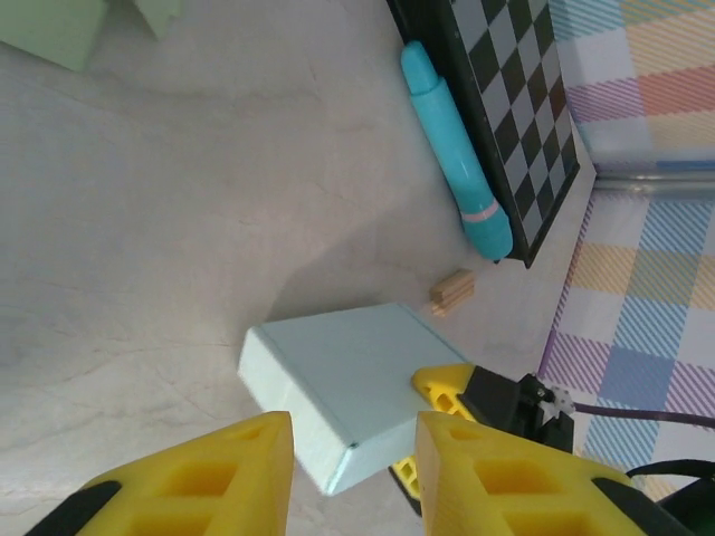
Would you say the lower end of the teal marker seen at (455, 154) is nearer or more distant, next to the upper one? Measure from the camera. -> More distant
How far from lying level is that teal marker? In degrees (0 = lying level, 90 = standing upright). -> 4°
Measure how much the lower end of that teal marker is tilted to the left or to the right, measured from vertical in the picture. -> 24° to the right
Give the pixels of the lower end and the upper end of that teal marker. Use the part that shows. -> (500, 259) and (406, 44)
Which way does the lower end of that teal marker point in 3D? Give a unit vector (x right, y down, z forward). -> (0.48, 0.67, 0.56)
